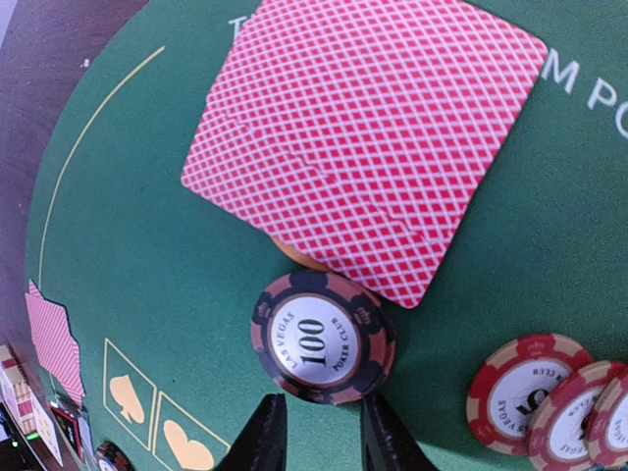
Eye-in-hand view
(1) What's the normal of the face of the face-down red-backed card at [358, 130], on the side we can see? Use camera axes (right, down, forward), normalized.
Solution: x=-0.39, y=0.06, z=-0.92
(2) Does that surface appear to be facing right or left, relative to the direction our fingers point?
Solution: left
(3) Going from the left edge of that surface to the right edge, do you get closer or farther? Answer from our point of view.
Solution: closer
